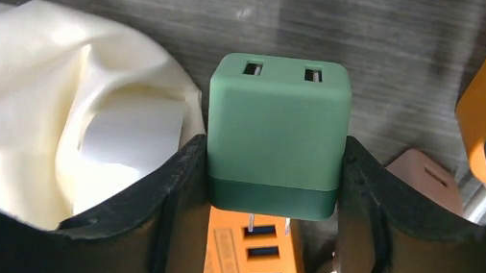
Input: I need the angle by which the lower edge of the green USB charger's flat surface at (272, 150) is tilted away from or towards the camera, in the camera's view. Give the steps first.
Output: Normal (right, down, forward): x=-0.18, y=0.45, z=-0.88
Result: Away by 29°
